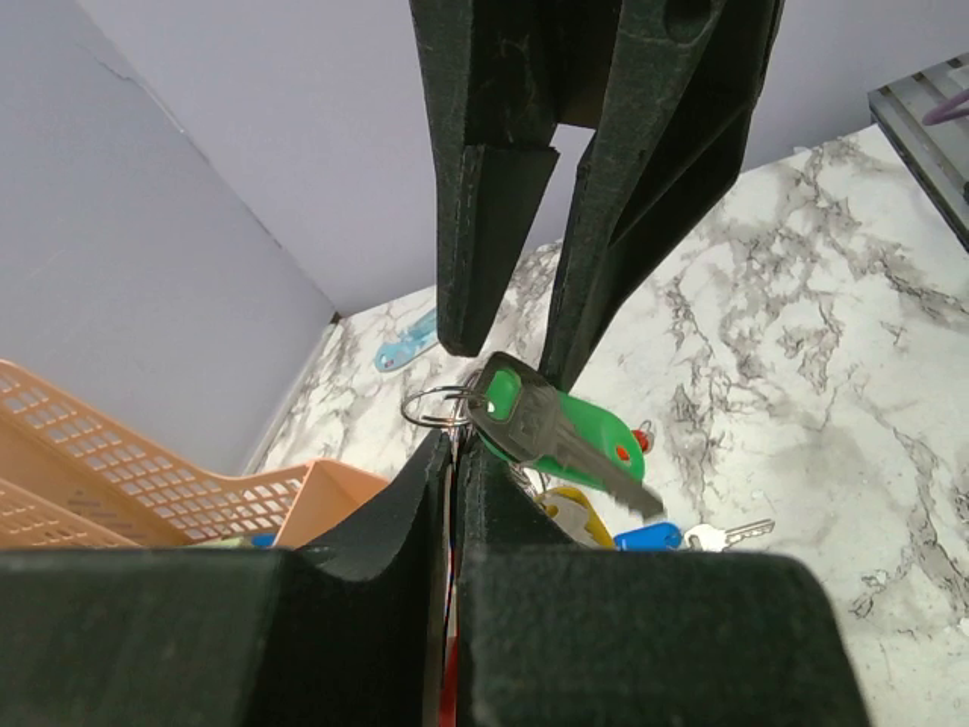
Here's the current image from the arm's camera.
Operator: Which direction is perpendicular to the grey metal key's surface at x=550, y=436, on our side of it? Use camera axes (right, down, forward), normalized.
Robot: [0.42, -0.42, -0.80]
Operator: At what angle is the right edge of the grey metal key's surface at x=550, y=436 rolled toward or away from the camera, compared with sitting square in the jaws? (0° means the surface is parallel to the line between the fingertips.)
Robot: away by 25°
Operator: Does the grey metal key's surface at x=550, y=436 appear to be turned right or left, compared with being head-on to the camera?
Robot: right
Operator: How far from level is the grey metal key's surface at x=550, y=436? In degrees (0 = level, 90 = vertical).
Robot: 58°
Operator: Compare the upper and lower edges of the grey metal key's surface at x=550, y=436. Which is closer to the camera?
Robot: lower
